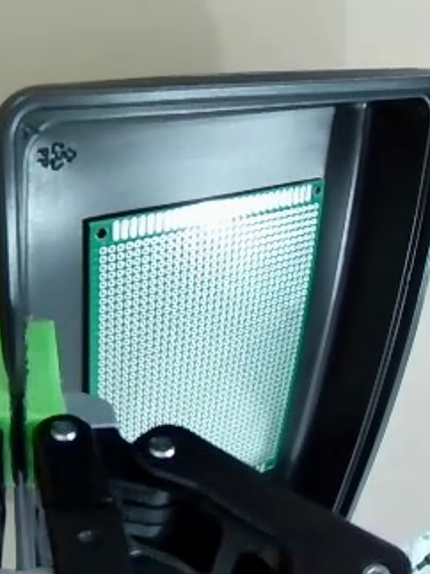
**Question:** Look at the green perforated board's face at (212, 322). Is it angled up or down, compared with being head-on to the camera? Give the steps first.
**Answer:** Normal (right, down, forward): [0.52, 0.43, -0.74]
Result: down

